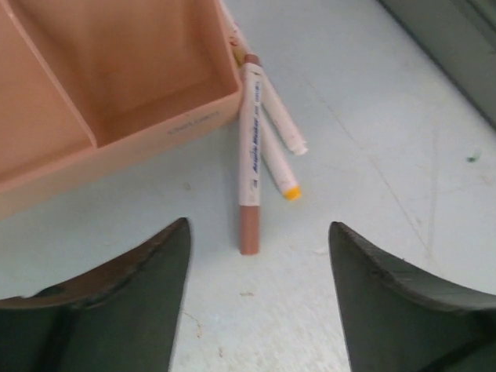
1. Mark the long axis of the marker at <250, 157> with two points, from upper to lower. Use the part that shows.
<252, 54> and <249, 254>
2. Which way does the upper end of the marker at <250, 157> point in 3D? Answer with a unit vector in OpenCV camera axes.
(0.02, -1.00, 0.01)
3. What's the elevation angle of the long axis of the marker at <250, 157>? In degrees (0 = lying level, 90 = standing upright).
8 degrees
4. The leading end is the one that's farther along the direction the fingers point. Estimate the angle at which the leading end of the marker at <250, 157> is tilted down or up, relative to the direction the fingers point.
39 degrees up
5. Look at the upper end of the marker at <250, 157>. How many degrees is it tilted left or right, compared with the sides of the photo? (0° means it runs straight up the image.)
1 degree right
